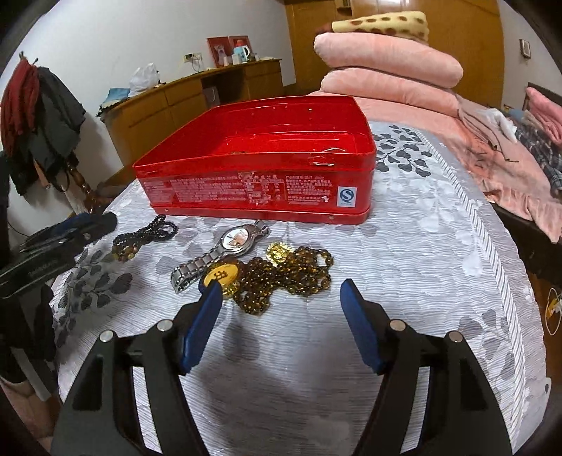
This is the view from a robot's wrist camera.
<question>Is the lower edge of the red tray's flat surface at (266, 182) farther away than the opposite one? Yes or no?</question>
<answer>Yes</answer>
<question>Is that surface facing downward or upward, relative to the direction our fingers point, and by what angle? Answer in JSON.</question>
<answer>{"direction": "down", "degrees": 32}</answer>
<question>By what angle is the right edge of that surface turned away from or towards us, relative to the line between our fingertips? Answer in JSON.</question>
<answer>{"direction": "towards", "degrees": 12}</answer>
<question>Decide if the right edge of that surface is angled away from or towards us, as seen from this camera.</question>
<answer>Towards</answer>
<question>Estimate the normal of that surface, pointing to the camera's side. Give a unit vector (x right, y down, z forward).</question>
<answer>(-0.21, 0.70, -0.68)</answer>
